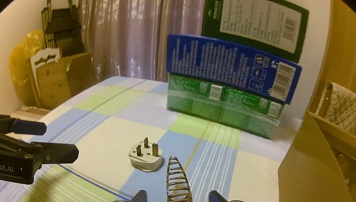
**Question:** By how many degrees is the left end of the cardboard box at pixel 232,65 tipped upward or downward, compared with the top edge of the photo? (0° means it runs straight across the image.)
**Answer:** 16 deg upward

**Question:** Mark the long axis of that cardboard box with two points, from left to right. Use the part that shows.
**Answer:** 165,52 and 296,88

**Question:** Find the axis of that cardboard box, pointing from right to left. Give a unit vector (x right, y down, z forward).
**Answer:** [-0.93, -0.23, 0.29]

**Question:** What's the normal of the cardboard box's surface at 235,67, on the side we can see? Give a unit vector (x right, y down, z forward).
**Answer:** [-0.36, 0.36, -0.86]

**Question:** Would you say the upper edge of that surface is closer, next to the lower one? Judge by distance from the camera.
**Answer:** Yes

